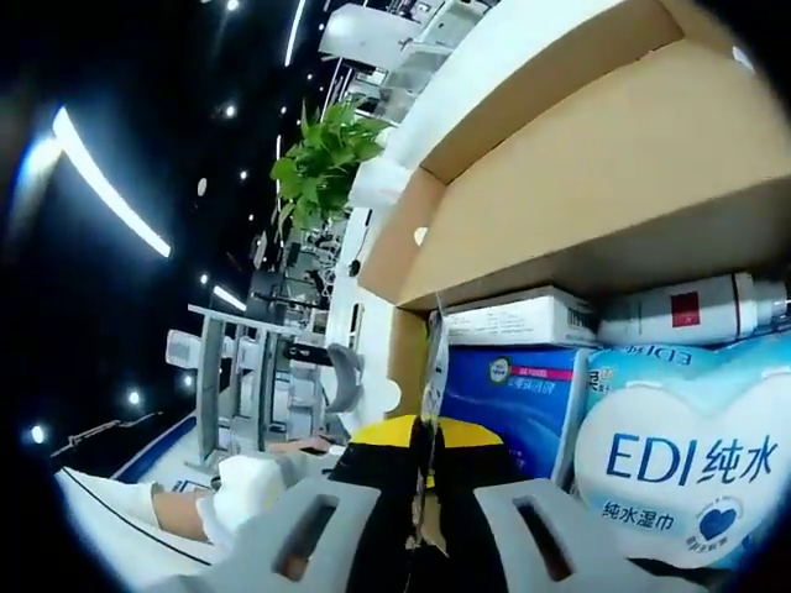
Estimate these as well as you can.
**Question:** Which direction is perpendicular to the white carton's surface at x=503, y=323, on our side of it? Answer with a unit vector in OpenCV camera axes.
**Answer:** x=-0.93, y=-0.14, z=-0.35

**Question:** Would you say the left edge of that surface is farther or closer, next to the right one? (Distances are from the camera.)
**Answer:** farther

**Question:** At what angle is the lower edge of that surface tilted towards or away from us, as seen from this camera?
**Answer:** 7 degrees towards us

